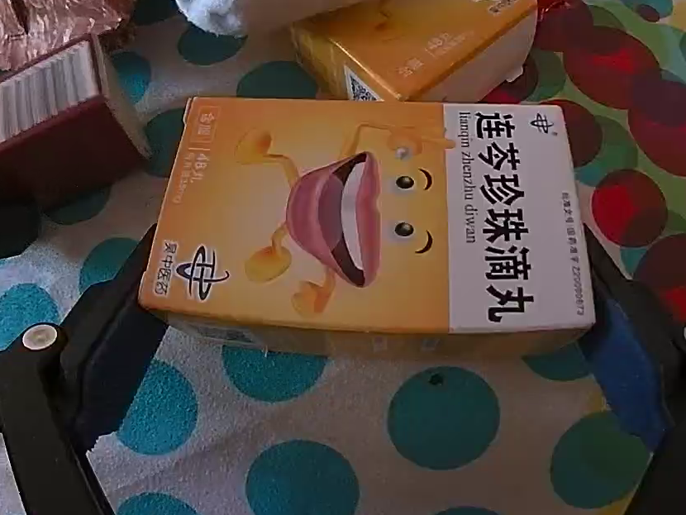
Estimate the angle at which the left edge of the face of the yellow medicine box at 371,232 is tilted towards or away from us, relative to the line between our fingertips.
Away from us by 3°.
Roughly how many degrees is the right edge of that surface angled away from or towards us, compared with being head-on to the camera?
Towards us by 2°.
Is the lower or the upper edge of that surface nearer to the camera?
The lower edge.
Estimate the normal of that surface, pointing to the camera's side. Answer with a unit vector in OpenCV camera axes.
x=-0.09, y=-0.32, z=-0.94
